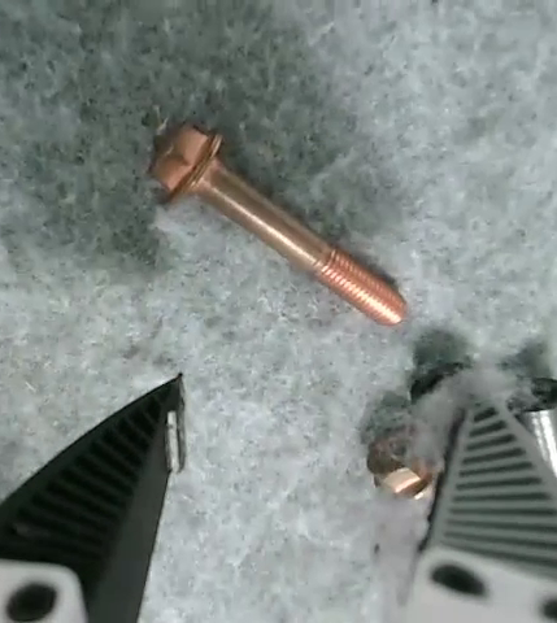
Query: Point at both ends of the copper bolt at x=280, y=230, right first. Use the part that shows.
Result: x=402, y=319 and x=161, y=141
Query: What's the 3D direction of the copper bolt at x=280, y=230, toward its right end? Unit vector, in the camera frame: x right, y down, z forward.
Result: [0.75, 0.52, 0.40]
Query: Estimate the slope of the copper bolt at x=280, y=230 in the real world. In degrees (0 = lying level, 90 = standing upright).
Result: 4°
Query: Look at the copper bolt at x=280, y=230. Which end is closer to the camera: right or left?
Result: the left end
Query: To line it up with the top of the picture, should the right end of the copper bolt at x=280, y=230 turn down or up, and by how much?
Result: turn it up by 37°
